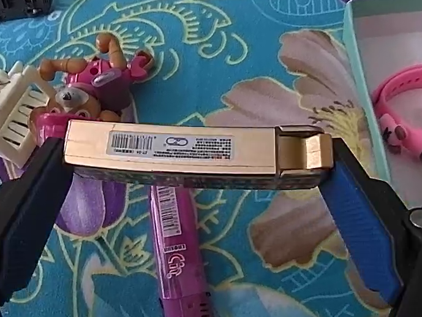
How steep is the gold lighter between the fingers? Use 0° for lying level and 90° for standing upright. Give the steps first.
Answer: Ends: right (x=333, y=160); left (x=64, y=145)
Axis, left to right (right, down, forward): x=1.00, y=0.05, z=-0.01
Up: x=-0.12, y=-0.40, z=-0.91
Result: 7°.
